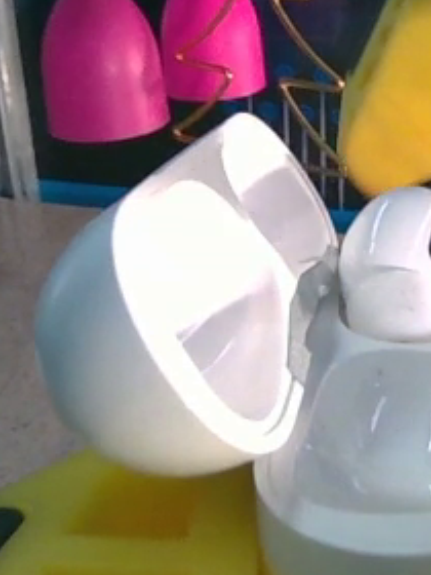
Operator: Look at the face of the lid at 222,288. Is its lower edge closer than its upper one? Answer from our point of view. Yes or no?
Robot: yes
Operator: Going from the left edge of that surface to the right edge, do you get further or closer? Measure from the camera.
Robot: further
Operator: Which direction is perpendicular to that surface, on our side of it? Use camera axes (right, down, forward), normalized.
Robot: [0.76, -0.50, -0.41]
